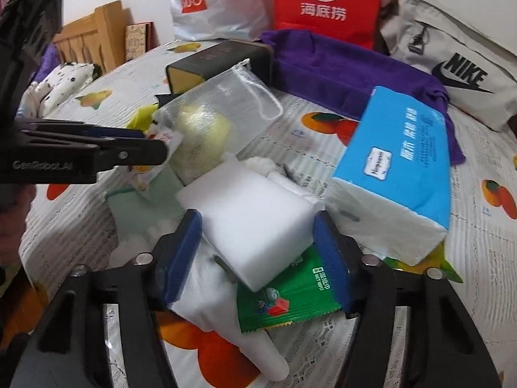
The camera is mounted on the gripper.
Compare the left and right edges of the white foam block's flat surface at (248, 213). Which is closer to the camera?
the right edge
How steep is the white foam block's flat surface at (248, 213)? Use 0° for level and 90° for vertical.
10 deg
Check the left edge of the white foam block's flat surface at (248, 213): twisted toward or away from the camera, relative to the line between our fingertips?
away from the camera
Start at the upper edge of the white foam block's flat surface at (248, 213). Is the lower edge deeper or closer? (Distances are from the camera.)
closer
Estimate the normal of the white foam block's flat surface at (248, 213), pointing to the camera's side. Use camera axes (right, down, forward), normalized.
(-0.16, -0.63, -0.76)
